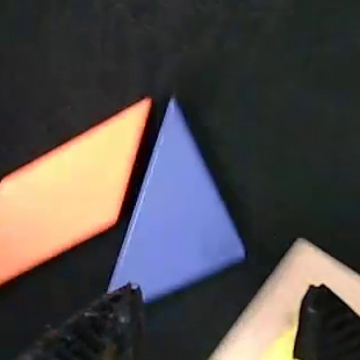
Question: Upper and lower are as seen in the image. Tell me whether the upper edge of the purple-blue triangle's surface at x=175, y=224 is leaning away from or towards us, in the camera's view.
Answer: Towards us.

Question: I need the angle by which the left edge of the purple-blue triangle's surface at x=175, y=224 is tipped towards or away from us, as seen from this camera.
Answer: Away from us by 1°.

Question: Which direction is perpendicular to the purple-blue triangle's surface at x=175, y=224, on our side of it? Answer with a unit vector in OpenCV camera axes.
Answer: [-0.01, 0.14, -0.99]

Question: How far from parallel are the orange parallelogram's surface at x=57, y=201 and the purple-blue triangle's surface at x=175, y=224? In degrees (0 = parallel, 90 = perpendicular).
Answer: 1°.

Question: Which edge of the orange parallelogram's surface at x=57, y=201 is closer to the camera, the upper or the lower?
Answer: The upper edge.

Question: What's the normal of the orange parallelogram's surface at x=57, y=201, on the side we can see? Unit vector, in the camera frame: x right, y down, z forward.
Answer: [-0.03, 0.14, -0.99]

